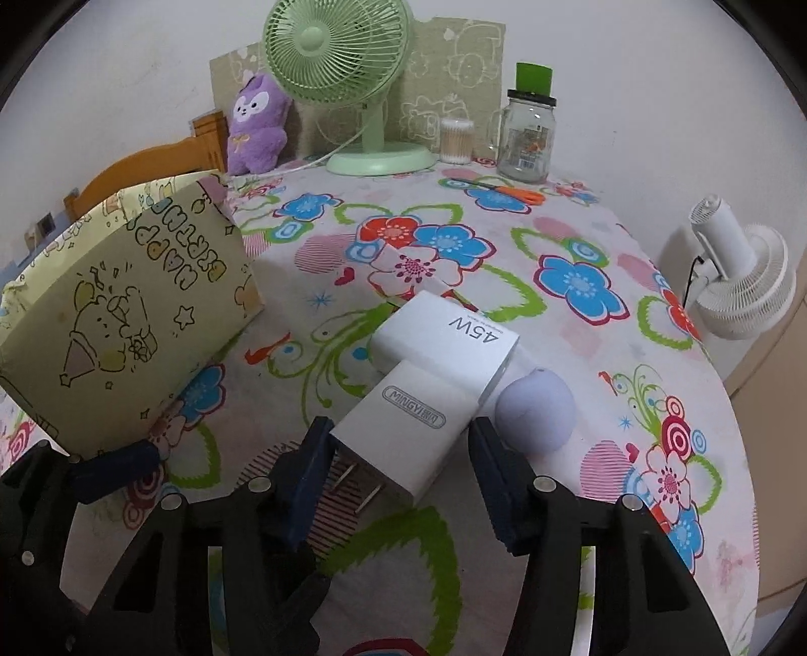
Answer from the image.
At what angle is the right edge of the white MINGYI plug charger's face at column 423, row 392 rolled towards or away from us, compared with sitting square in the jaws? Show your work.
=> Normal (right, down, forward): x=-0.02, y=-0.69, z=-0.72
Line between the fingertips: x=1.00, y=0.00, z=0.01
Result: Towards by 2°
